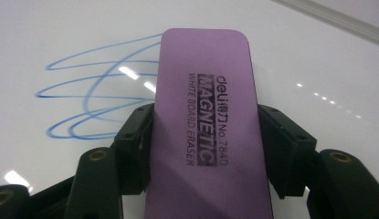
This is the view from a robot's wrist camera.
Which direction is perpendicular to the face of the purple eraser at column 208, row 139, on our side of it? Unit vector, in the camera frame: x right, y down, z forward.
[0.02, -0.33, -0.95]

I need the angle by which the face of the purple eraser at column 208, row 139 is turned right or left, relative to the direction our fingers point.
Left by 1°

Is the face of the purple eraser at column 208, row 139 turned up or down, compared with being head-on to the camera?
Up

